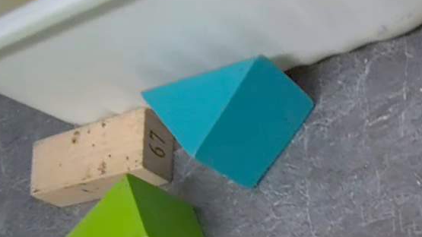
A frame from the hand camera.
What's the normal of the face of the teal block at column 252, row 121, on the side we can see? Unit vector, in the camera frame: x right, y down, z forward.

[0.40, 0.46, -0.80]

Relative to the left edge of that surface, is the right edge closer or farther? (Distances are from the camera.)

Farther

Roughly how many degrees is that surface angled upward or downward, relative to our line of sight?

Downward by 31 deg

